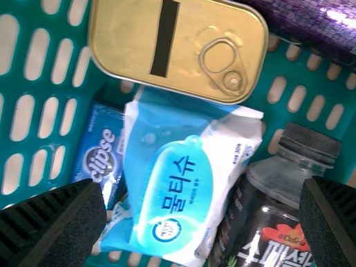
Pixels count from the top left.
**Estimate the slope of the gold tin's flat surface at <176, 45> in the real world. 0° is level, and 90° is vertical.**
2 degrees.

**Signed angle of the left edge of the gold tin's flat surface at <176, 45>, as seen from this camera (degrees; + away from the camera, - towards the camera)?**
7

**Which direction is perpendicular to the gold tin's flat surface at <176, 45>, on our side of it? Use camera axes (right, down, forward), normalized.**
(-0.13, 0.16, -0.98)

